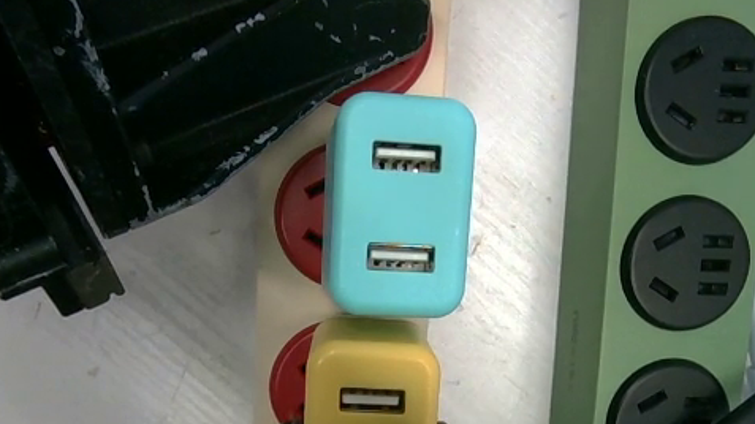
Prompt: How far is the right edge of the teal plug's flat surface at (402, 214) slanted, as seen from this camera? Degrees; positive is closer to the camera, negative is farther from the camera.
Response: -6

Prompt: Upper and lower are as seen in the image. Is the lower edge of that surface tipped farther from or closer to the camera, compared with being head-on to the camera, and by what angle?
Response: 1 degree farther from the camera.

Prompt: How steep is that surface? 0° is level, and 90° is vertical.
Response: 5 degrees.

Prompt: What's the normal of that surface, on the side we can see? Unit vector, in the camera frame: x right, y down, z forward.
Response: x=0.07, y=0.01, z=-1.00

